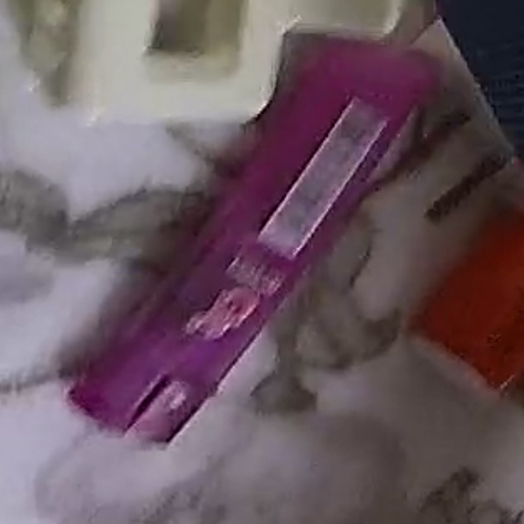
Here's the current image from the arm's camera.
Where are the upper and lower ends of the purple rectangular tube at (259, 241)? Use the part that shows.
(389, 35) and (113, 433)
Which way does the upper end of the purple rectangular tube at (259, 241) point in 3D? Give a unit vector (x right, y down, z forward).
[0.53, -0.84, -0.08]
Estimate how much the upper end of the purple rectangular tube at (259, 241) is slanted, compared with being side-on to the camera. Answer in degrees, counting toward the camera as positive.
4
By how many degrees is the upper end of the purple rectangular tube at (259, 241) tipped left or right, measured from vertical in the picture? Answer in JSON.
{"direction": "right", "degrees": 35}
